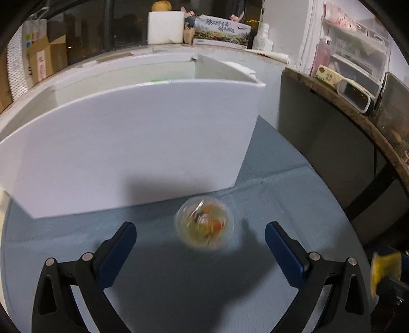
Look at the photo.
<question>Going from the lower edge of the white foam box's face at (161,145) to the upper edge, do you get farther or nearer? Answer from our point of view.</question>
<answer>nearer</answer>
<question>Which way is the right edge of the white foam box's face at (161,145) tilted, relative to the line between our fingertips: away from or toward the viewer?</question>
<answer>away</answer>
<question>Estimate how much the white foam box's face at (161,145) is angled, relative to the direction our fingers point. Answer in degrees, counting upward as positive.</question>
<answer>-37</answer>
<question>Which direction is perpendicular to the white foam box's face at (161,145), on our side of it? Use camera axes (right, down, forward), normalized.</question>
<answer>(0.29, 0.72, -0.63)</answer>
